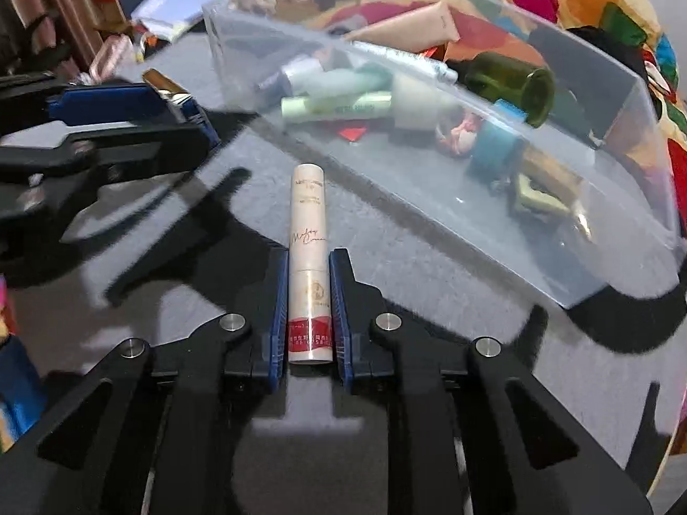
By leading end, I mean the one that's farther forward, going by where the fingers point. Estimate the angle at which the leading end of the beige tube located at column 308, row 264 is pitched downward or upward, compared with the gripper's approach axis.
Upward by 32 degrees

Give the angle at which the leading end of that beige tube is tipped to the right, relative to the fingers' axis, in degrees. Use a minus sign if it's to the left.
1

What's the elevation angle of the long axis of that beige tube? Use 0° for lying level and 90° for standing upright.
2 degrees

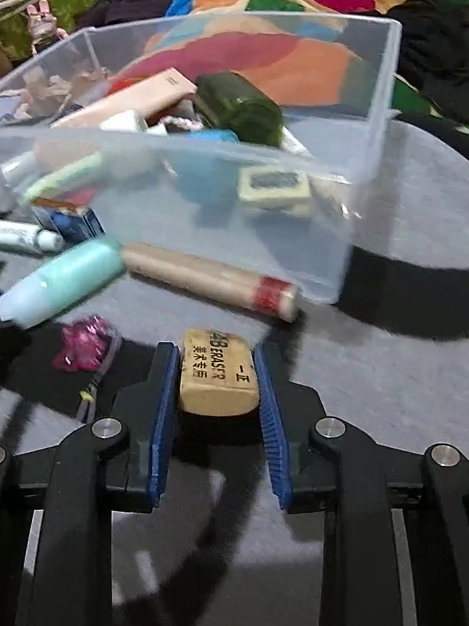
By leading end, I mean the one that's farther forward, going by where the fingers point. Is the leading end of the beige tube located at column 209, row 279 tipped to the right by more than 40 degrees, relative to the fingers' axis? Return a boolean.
False

